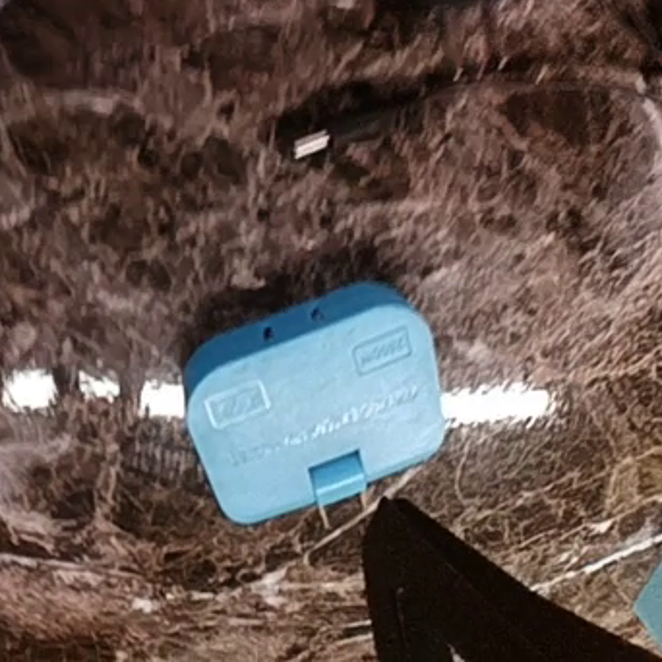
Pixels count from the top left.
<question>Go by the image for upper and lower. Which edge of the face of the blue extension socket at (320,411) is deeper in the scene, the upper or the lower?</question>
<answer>The lower edge.</answer>
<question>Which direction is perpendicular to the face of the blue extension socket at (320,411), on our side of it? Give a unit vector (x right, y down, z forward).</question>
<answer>(0.26, 0.44, -0.86)</answer>
